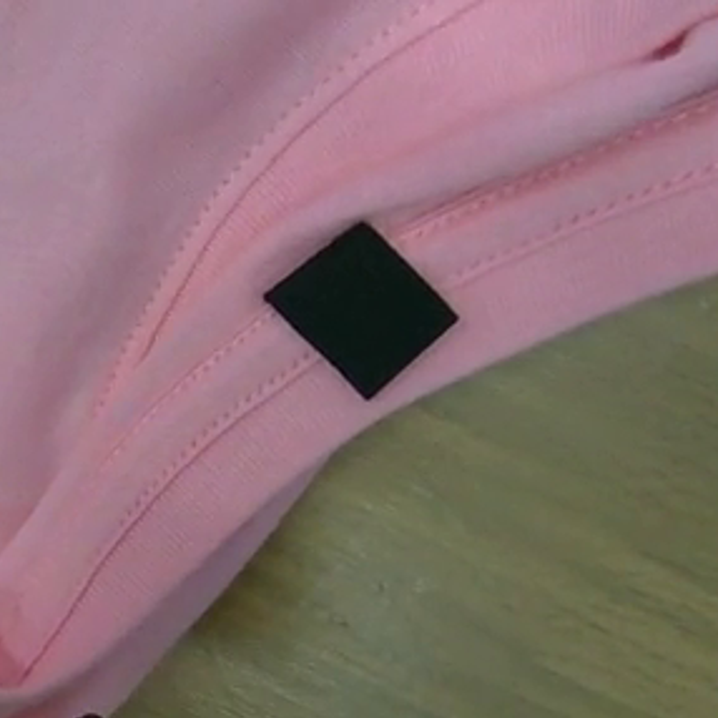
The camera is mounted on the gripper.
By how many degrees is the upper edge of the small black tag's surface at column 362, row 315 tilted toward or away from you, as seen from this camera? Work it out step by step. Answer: Normal (right, down, forward): [0.12, 0.14, -0.98]
Result: 6° toward me.
